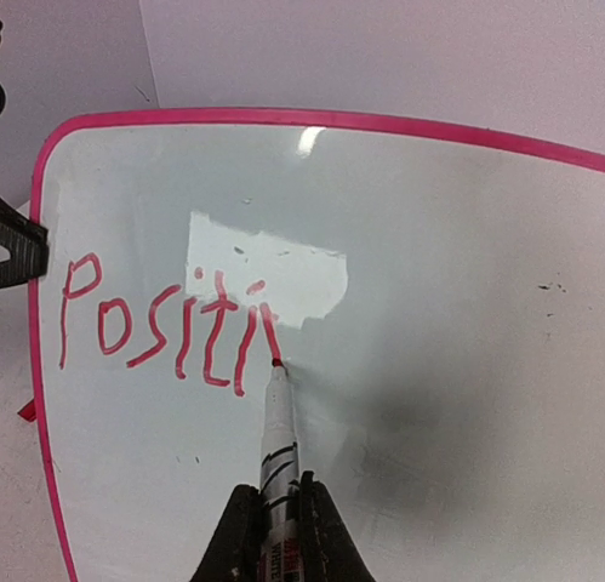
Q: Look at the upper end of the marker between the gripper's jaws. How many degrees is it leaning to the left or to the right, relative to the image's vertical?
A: left by 1°
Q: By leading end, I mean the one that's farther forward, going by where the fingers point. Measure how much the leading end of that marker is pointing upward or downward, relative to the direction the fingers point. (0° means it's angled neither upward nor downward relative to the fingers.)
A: down by 8°
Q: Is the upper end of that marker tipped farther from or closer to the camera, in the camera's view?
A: farther
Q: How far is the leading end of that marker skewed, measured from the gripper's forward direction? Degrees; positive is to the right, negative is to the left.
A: 0
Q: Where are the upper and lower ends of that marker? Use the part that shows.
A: [277, 358] and [281, 581]
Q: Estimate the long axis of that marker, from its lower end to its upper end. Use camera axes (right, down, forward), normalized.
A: x=-0.06, y=-0.31, z=0.95
